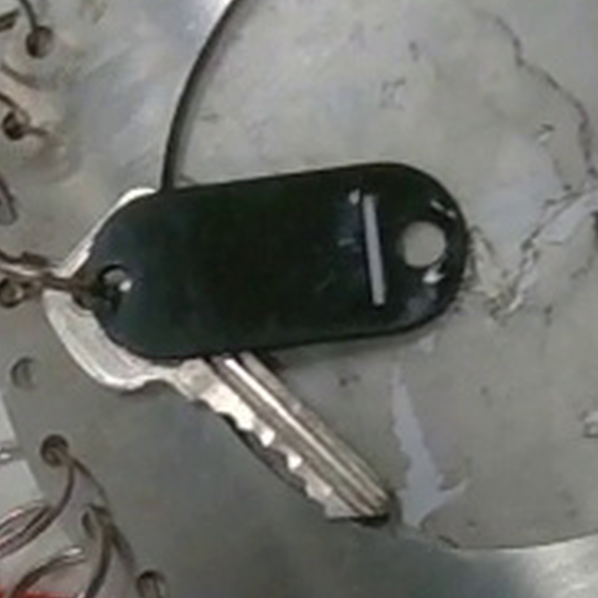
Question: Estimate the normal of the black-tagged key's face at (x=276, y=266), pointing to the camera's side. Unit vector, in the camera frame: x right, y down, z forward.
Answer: (-0.19, -0.18, -0.96)

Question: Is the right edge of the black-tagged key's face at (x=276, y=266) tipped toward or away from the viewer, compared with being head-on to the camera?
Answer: Toward the viewer.

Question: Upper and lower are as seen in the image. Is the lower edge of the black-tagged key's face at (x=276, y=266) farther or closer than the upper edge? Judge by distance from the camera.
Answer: Closer.

